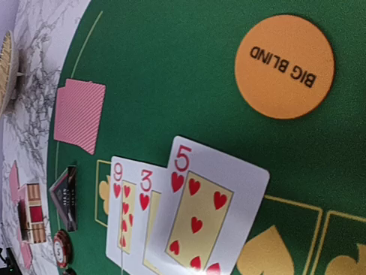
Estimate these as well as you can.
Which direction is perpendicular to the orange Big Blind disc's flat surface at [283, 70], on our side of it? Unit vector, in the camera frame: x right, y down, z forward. [-0.66, -0.04, -0.75]
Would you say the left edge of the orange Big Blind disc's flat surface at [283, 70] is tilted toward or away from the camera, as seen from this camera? Away.
